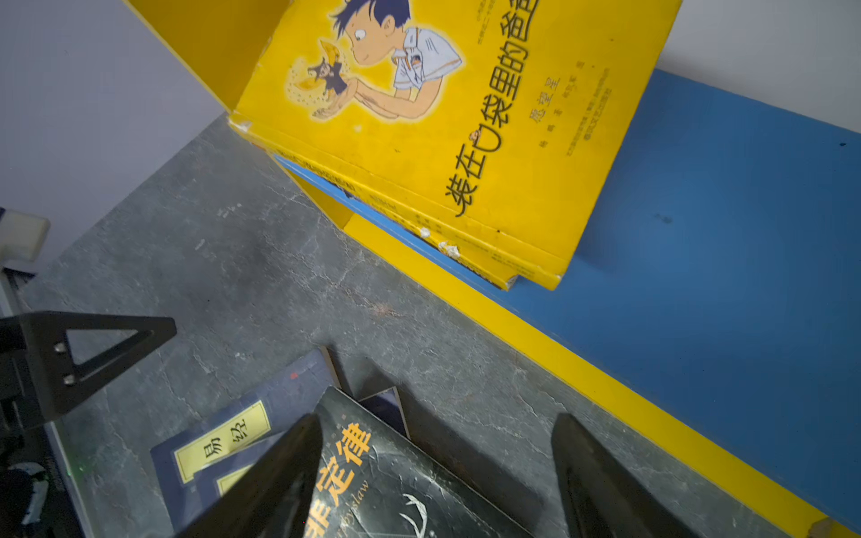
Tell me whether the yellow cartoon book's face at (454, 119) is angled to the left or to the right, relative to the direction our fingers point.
To the left
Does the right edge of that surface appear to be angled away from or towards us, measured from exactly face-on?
Towards us
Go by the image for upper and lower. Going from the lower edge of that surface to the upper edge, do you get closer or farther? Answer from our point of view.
Farther
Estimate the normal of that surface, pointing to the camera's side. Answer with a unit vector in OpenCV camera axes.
[-0.27, -0.12, -0.96]
